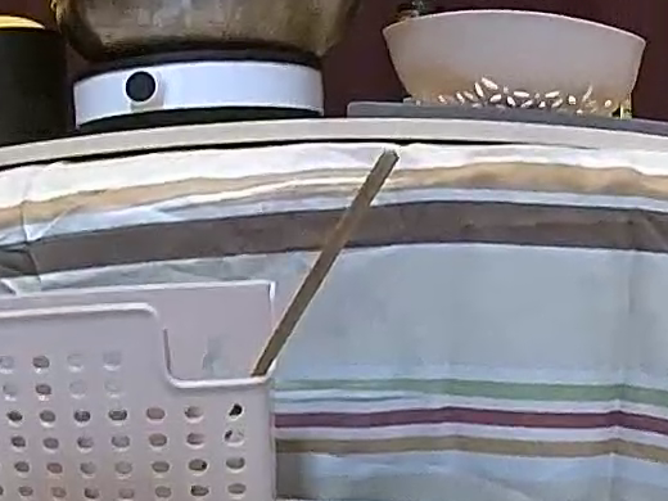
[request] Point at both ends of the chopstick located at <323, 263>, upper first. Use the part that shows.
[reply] <393, 149> and <254, 377>
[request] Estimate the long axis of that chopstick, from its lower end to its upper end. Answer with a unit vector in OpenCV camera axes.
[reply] x=0.47, y=-0.78, z=-0.41
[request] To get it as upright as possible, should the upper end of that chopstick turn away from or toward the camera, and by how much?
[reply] turn it away from the camera by 23°
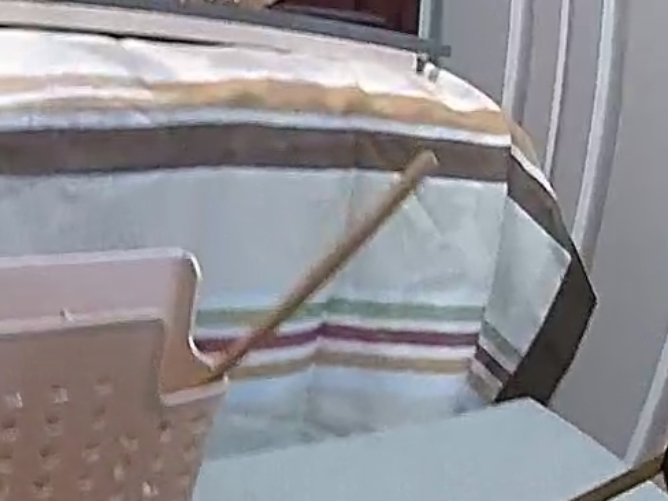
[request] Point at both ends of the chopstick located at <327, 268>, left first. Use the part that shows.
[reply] <213, 375> and <434, 155>
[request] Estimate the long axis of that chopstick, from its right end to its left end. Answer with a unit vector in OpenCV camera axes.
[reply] x=-0.73, y=0.68, z=0.05
